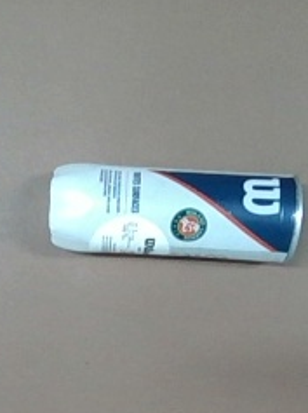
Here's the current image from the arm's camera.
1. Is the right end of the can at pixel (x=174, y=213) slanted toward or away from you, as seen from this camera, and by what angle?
4° away.
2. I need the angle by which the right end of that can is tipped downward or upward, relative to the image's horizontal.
3° down.
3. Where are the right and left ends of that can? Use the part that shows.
(x=302, y=219) and (x=49, y=207)
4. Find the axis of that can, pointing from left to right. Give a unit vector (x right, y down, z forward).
x=1.00, y=0.05, z=0.03
